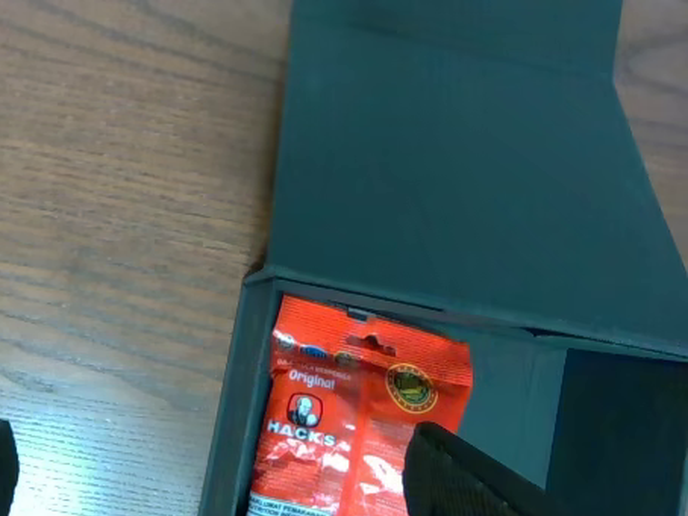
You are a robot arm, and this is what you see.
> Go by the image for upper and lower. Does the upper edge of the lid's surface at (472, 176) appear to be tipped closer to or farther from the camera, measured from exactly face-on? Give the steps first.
Normal (right, down, forward): (0.35, -0.50, -0.79)
Result: farther
